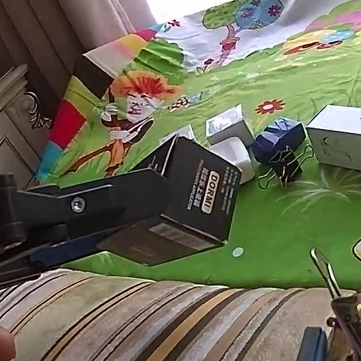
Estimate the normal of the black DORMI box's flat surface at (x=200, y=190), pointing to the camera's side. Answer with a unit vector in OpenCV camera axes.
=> (0.49, -0.27, -0.83)
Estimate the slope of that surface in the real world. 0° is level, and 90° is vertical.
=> 70 deg.
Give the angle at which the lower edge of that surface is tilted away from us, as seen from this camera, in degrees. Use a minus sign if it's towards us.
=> -17
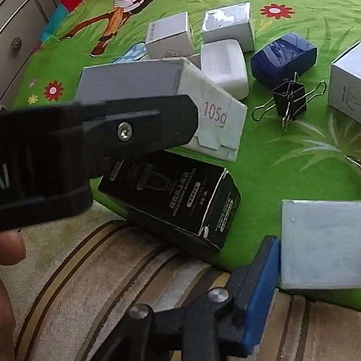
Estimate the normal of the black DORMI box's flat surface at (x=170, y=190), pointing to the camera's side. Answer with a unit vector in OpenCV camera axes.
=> (-0.40, -0.41, -0.82)
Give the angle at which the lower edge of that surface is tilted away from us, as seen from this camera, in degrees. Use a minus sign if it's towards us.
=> -25
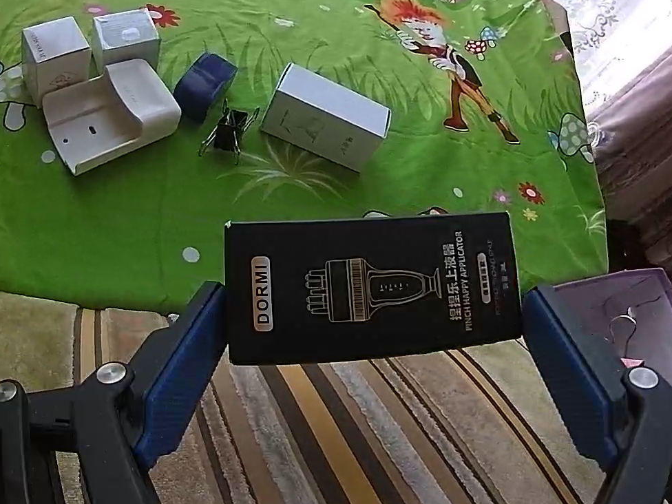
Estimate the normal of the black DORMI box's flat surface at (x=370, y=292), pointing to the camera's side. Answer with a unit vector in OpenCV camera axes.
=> (0.05, -0.15, -0.99)
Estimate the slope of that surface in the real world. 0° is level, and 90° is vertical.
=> 28 deg.
